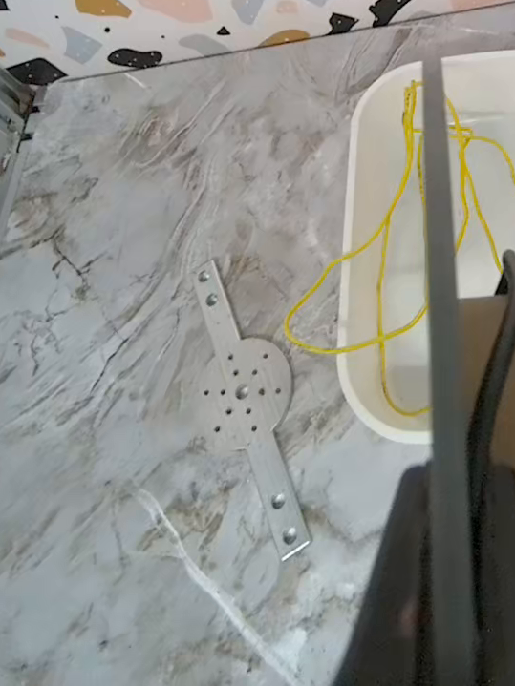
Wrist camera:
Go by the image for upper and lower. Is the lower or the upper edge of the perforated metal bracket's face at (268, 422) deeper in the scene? The upper edge.
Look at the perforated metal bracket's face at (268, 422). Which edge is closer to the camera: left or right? The right edge.
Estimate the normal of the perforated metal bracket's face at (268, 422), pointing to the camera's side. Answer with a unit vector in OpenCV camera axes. (-0.39, -0.28, -0.88)
